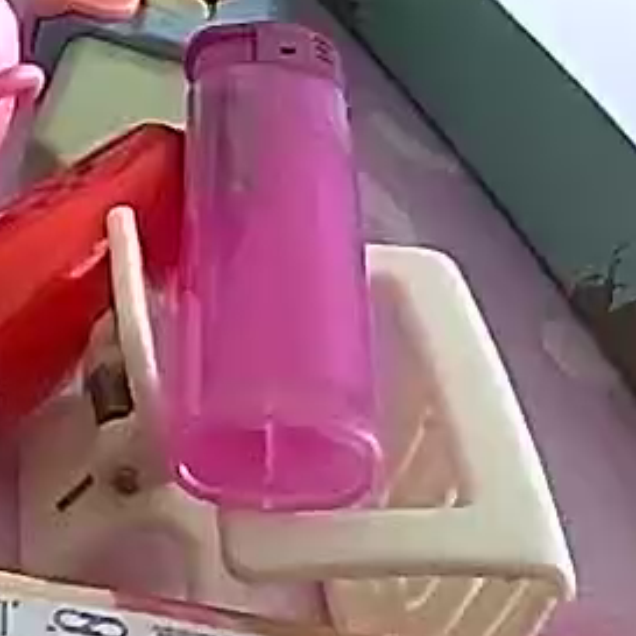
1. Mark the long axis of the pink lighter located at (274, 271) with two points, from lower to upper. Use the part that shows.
(270, 521) and (265, 21)
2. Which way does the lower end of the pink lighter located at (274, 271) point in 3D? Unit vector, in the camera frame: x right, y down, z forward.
x=0.00, y=0.62, z=-0.78
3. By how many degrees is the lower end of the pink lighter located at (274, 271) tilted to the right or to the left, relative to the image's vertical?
right by 1°
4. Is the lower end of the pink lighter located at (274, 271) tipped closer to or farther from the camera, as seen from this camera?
closer
